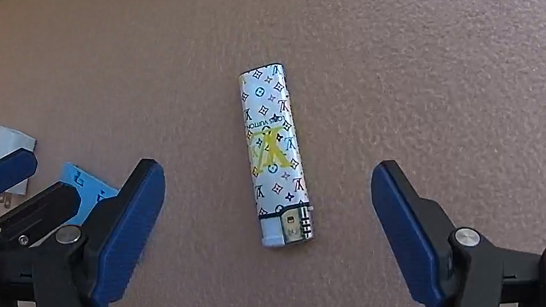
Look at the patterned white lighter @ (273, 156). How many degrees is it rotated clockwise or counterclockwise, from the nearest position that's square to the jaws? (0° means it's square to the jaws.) Counterclockwise by 11°
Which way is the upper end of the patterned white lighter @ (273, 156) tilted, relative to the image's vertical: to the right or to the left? To the left
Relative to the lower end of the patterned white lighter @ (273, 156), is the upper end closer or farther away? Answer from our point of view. Farther away
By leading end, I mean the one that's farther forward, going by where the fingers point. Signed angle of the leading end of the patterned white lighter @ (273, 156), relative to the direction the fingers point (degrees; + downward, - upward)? -52
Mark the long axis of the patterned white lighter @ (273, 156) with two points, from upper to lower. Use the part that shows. (259, 66) and (288, 245)
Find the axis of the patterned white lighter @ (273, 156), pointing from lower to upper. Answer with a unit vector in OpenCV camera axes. x=-0.16, y=-0.97, z=0.17
